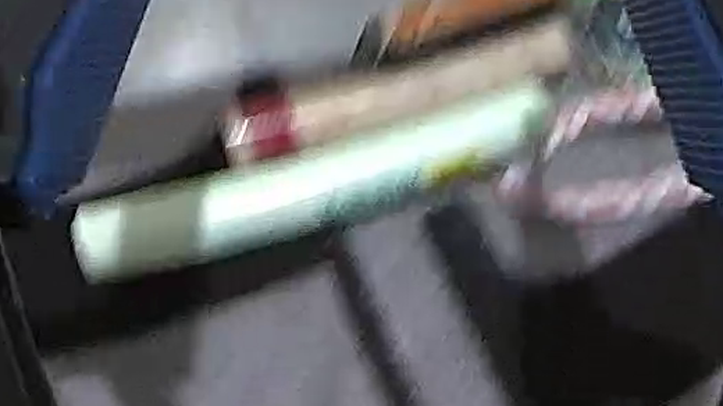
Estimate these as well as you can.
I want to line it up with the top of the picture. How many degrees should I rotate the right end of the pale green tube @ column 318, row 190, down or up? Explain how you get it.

Ends: right column 556, row 105; left column 74, row 247
Result: turn it 16 degrees down

